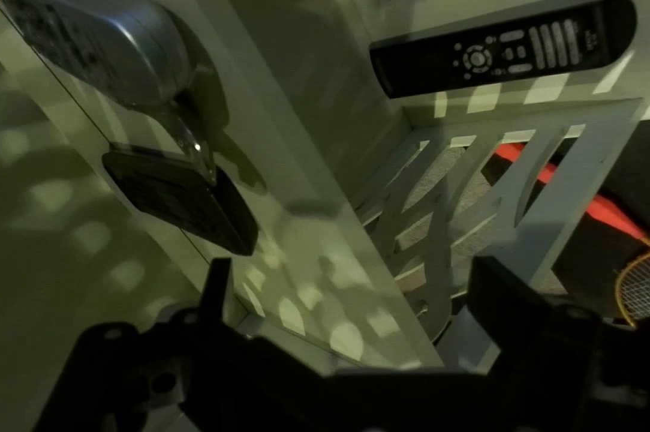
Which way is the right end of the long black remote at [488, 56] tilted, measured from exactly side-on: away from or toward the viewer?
toward

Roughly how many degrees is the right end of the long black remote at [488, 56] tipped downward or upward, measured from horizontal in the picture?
up by 10°

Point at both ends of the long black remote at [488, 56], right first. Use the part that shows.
[636, 29] and [372, 78]

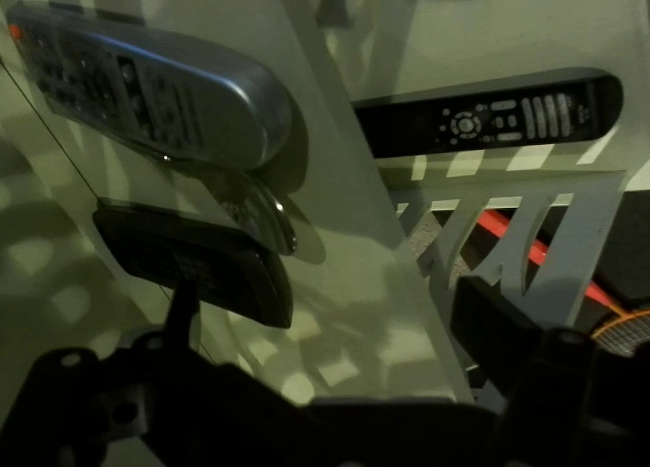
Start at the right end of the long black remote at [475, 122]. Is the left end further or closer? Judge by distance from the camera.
further

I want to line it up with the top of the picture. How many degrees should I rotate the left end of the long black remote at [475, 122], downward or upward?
turn it up by 7°

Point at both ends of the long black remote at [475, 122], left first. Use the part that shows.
[357, 136] and [622, 104]

